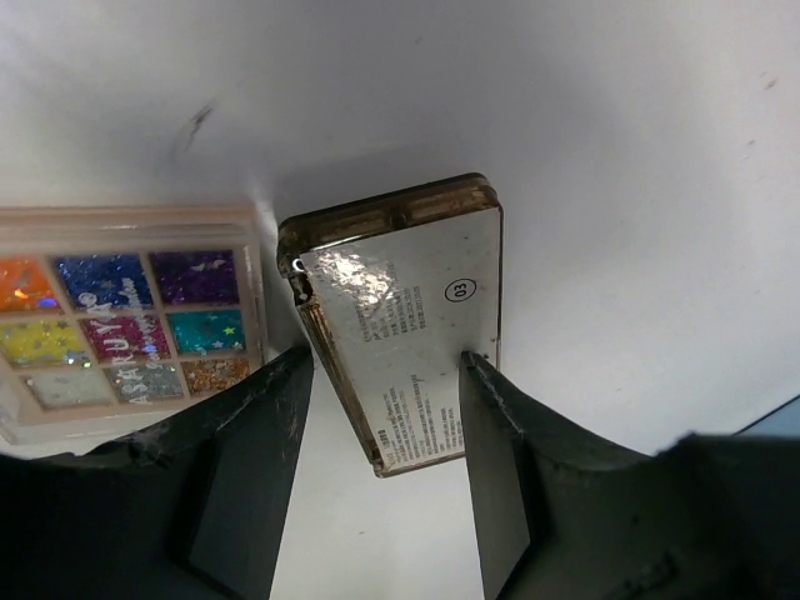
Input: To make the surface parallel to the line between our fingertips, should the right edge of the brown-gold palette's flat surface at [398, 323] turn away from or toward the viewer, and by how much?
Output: Turn it 12 deg toward the viewer
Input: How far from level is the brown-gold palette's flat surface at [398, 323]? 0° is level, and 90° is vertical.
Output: 2 deg
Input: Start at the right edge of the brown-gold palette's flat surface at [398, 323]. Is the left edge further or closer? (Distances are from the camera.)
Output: Closer
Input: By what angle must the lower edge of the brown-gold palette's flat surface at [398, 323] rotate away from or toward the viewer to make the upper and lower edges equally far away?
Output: Turn it 48 deg toward the viewer
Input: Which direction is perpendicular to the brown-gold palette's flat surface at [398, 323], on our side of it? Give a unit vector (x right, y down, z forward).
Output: [0.20, 0.70, -0.69]
